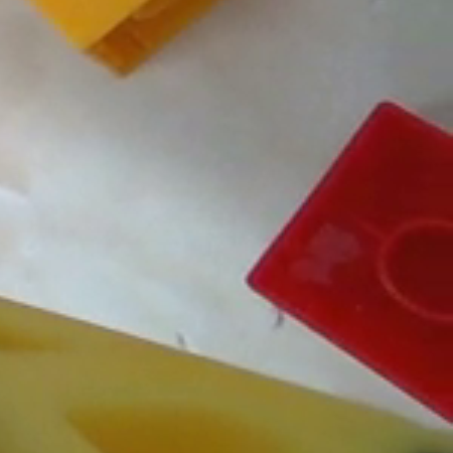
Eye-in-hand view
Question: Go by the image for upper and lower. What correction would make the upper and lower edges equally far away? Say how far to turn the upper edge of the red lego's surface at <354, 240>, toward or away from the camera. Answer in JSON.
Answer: {"turn": "none", "degrees": 0}

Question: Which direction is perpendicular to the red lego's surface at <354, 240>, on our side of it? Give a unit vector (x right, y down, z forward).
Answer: [-0.05, 0.00, -1.00]

